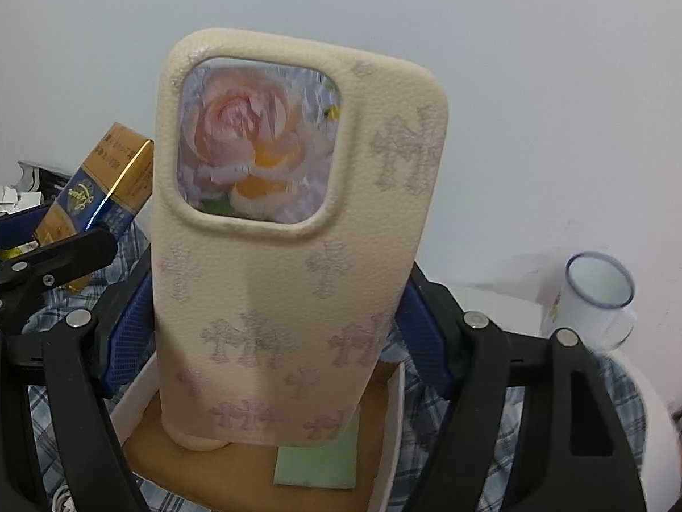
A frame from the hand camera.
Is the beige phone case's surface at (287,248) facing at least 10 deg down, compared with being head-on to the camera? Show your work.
Normal (right, down, forward): [0.17, 0.43, -0.89]
Result: Yes
